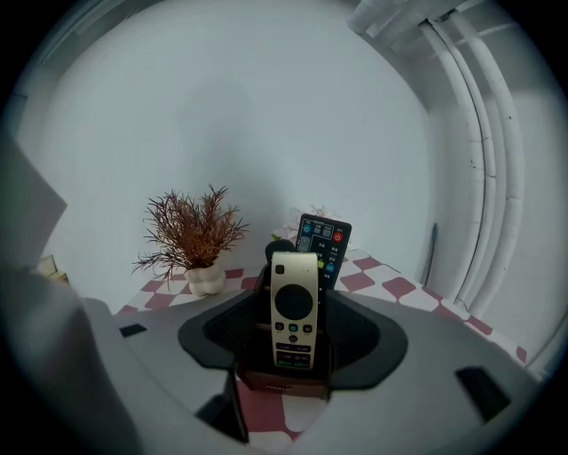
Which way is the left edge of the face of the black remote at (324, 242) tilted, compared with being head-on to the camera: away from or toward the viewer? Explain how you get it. Normal (right, down, forward): (-0.52, 0.02, -0.85)
Result: Away.
